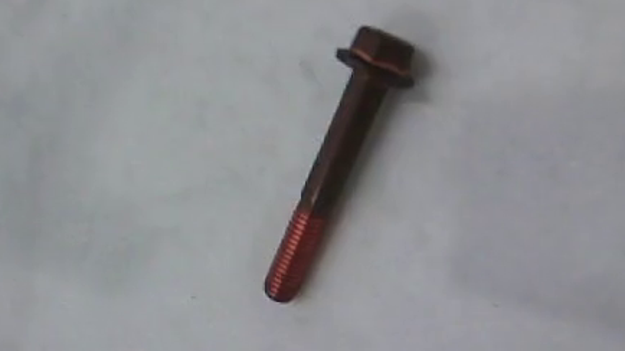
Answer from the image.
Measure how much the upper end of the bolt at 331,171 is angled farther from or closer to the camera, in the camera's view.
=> 10° closer
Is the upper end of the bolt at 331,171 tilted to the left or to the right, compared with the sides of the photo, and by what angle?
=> 23° right
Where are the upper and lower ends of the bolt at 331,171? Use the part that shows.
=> 390,34 and 276,301
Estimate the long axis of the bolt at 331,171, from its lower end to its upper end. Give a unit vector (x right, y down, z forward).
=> [0.38, -0.91, -0.19]
